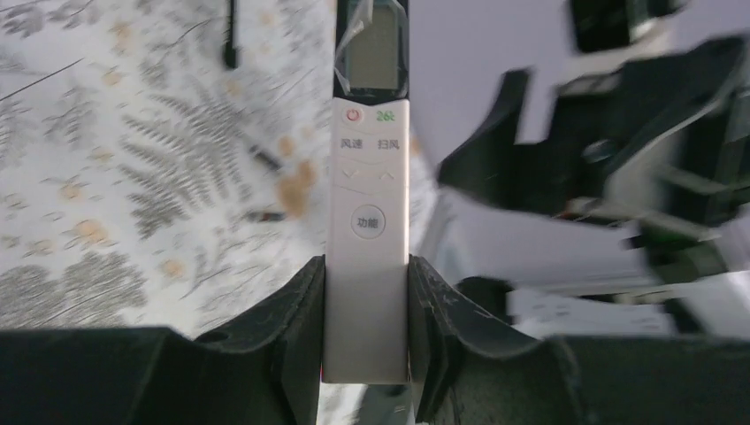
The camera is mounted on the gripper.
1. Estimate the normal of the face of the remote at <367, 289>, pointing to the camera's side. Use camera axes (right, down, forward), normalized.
[0.06, -0.22, -0.97]
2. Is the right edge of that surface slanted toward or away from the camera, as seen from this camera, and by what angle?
away by 2°
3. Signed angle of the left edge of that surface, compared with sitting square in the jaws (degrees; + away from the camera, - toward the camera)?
-3
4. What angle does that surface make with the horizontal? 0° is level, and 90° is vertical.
55°
